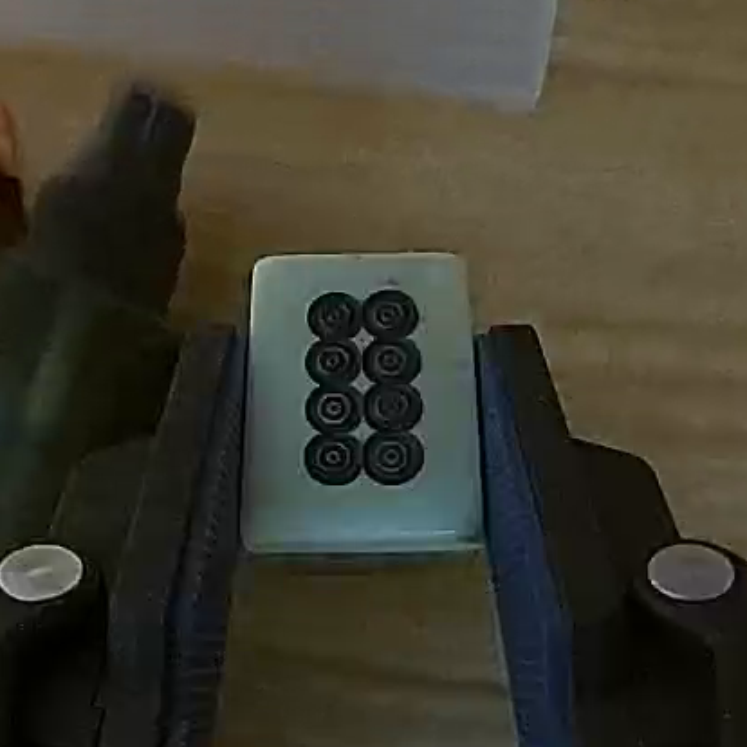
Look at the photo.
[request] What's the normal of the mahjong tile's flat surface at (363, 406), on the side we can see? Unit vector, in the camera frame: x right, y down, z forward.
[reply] [-0.05, -0.41, -0.91]
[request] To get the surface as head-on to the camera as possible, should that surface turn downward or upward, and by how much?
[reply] turn it 22 degrees downward
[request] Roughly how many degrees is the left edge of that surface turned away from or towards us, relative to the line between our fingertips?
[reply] 4 degrees away from us
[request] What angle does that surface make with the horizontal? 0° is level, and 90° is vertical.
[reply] 4 degrees
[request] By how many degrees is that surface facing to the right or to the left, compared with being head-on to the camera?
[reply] 3 degrees to the left
